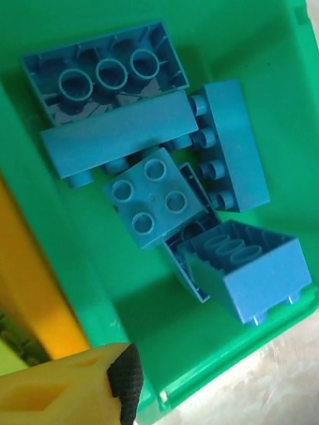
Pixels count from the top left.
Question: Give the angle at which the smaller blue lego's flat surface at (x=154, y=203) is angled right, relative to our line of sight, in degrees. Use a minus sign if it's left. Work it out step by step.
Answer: Normal (right, down, forward): (-0.12, -0.16, -0.98)
Result: -8

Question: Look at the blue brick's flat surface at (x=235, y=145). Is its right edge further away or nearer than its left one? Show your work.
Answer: Normal (right, down, forward): (0.26, 0.04, -0.97)
Result: Further away.

